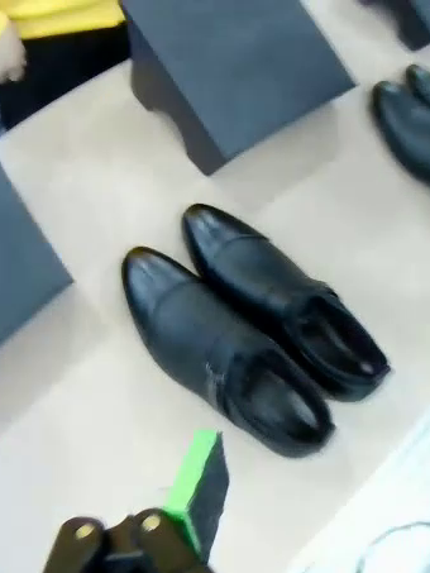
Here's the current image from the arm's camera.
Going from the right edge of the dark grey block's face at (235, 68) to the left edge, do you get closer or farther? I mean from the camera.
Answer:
Closer.
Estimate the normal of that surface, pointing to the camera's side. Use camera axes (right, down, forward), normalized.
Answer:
[0.31, -0.02, -0.95]
